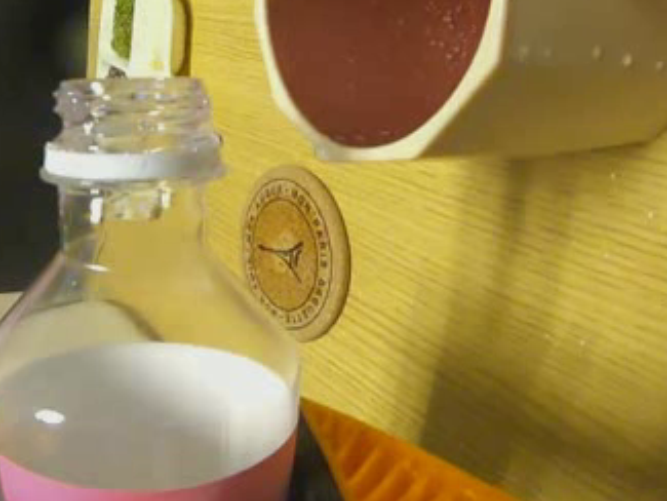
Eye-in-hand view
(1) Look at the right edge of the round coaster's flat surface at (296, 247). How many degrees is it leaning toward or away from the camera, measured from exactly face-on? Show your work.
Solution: Normal (right, down, forward): (-0.80, 0.00, -0.60)
Result: Toward by 56°.
